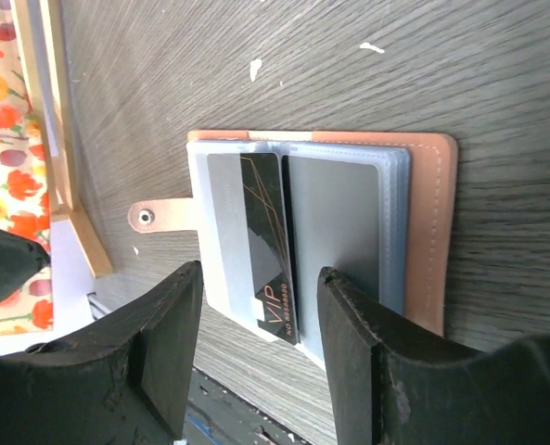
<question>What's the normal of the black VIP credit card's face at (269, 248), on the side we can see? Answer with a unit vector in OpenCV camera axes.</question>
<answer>[-0.77, 0.23, -0.59]</answer>
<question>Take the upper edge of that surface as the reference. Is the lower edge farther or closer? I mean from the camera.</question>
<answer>Farther.</answer>
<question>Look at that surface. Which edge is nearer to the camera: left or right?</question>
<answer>Right.</answer>
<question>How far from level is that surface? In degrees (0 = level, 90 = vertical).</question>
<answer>2 degrees.</answer>
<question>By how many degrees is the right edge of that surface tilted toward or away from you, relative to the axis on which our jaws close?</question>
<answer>52 degrees toward.</answer>
